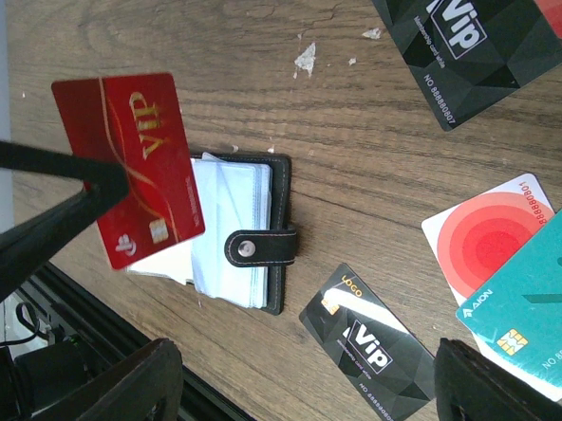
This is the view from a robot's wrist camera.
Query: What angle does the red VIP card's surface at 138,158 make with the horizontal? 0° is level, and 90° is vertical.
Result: 86°
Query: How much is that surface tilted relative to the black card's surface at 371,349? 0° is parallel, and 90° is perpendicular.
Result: 86°
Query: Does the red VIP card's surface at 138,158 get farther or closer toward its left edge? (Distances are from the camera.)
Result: Closer
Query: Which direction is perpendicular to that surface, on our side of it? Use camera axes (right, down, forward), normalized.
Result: [0.72, 0.16, -0.68]
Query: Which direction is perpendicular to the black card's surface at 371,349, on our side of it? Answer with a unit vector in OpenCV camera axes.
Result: [-0.64, 0.08, -0.77]
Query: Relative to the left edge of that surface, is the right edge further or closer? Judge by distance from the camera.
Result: Closer
